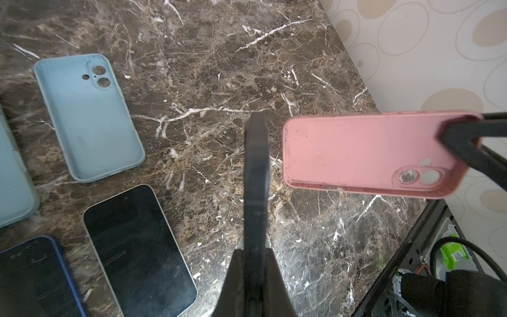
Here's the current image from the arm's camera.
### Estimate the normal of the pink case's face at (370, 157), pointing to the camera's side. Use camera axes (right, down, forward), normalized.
[-0.23, 0.45, -0.86]

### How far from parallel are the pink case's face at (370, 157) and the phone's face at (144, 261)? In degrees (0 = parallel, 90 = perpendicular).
55°

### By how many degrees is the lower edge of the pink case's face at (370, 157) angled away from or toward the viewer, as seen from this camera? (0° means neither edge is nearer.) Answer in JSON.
{"direction": "away", "degrees": 28}

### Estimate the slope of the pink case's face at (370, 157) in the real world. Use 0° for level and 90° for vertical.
57°

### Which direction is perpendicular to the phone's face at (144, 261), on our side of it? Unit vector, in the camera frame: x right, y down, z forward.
[0.38, -0.24, -0.89]

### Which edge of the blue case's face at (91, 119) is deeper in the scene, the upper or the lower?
The upper edge

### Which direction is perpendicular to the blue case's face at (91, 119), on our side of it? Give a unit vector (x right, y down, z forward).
[0.38, -0.26, -0.89]

